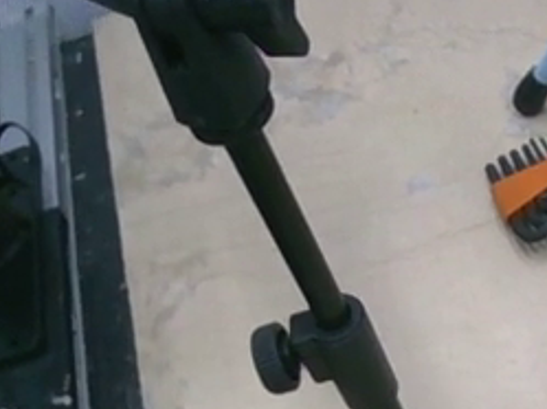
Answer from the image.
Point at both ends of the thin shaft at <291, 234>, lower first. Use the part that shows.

<338, 327> and <242, 136>

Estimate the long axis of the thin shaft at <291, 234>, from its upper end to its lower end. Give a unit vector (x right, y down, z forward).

[0.34, 0.68, 0.66]

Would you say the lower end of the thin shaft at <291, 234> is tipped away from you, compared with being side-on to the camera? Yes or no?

Yes

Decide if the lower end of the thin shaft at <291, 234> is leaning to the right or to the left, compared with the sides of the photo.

Right

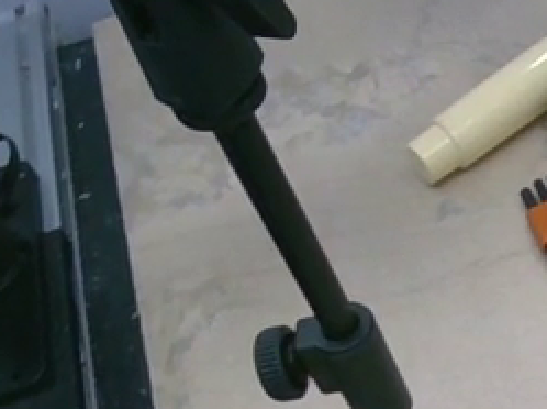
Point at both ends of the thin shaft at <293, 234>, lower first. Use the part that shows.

<347, 338> and <235, 123>

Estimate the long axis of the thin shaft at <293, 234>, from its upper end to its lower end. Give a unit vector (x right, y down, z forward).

[0.34, 0.67, 0.66]

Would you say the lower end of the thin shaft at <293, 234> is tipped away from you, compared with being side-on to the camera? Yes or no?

Yes

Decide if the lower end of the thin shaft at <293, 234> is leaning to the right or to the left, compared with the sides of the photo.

Right

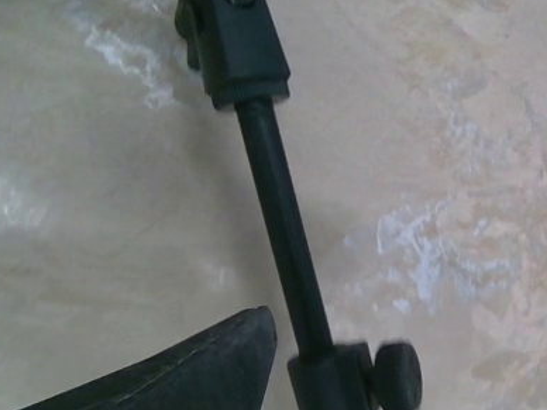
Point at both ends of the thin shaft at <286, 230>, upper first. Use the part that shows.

<253, 101> and <317, 355>

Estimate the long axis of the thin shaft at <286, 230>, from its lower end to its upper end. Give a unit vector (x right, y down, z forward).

[-0.23, -0.97, 0.01]

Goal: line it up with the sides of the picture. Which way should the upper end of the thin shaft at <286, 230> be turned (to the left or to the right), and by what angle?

Turn it right by 14°

